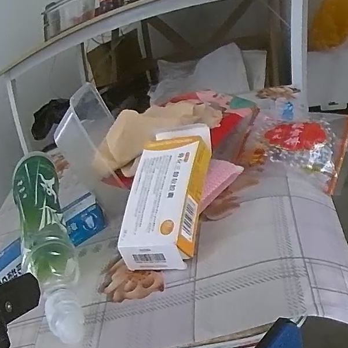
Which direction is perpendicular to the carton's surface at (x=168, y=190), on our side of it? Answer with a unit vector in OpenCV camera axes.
x=-0.44, y=-0.59, z=-0.68

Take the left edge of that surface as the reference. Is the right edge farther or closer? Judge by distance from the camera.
closer

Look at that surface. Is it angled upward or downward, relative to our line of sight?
upward

